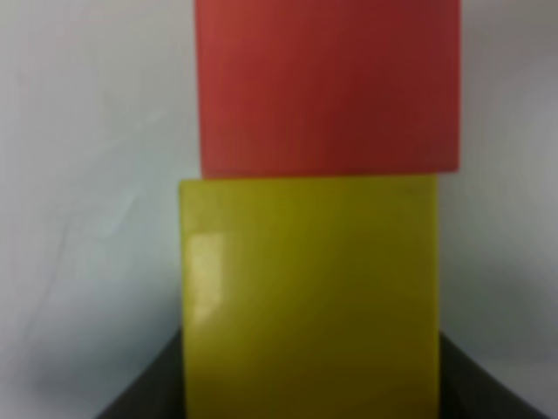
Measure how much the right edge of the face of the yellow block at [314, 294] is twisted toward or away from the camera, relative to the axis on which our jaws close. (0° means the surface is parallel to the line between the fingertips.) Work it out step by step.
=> Normal (right, down, forward): (-0.01, 0.12, -0.99)
Line between the fingertips: (1.00, 0.01, 0.03)
Result: Toward by 3°.
